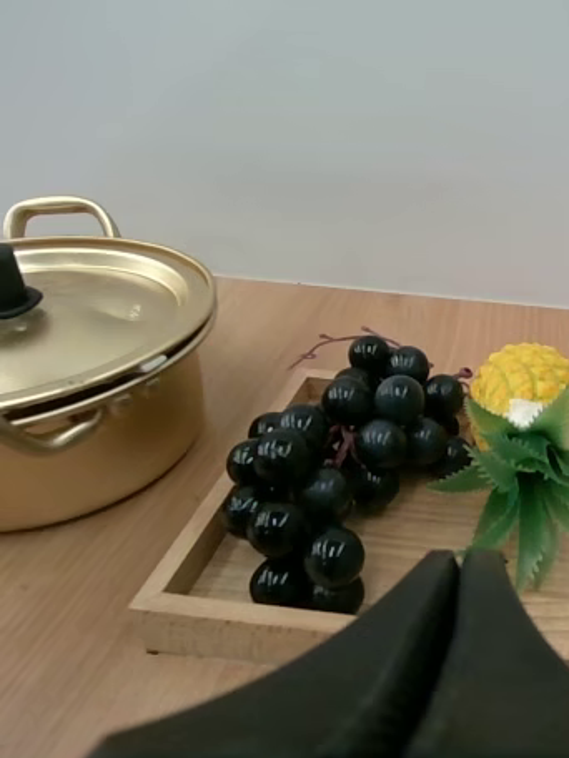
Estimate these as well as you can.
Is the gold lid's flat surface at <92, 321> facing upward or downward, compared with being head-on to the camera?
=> upward
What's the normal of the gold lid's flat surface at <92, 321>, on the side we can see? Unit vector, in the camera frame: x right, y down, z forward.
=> (-0.03, -0.85, -0.52)
